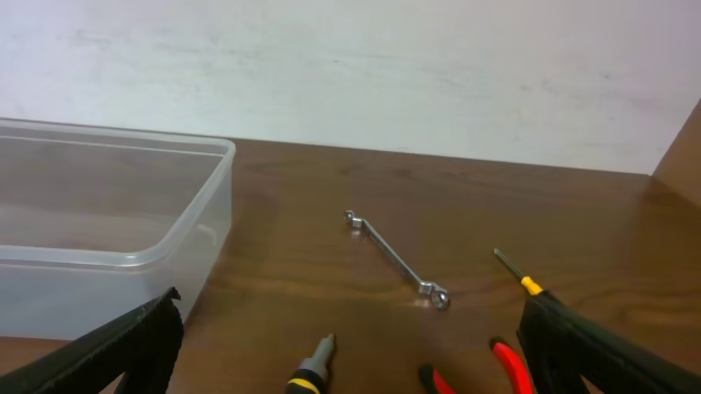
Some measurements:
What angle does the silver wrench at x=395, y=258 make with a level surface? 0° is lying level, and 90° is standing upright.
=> 0 deg
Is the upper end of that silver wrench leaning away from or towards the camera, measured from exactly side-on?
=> away from the camera
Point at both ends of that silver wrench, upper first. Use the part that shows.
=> x=348, y=210 and x=445, y=309
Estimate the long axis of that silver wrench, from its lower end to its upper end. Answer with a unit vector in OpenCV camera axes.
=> (-0.50, -0.48, 0.72)
